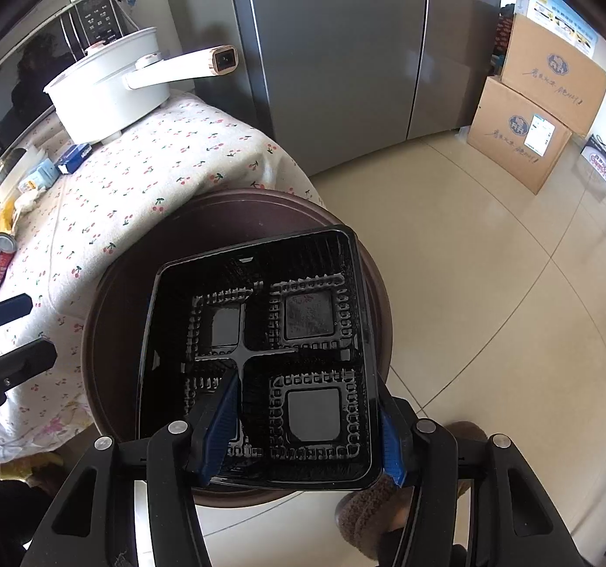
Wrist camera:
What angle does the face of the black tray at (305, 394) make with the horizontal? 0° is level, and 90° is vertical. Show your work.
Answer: Normal (right, down, forward): (-0.23, -0.46, -0.86)
Up: (-0.05, -0.46, -0.89)
Result: 10°
